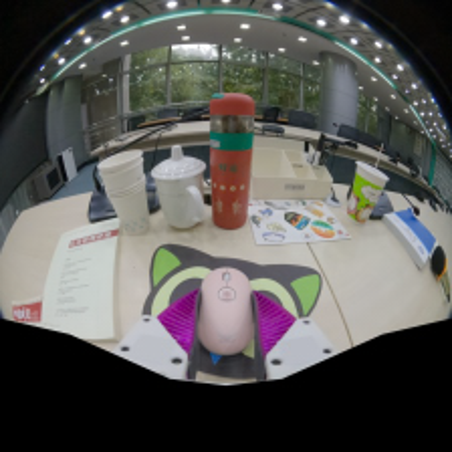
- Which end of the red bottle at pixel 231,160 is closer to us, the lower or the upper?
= The upper end.
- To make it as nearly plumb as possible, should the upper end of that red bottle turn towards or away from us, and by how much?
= Turn it 3° towards us.
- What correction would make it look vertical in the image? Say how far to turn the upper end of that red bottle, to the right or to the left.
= Turn it 1° to the left.
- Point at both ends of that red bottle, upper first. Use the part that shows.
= 232,93 and 230,229
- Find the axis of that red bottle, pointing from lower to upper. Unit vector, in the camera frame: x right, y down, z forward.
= x=0.00, y=-0.80, z=-0.59
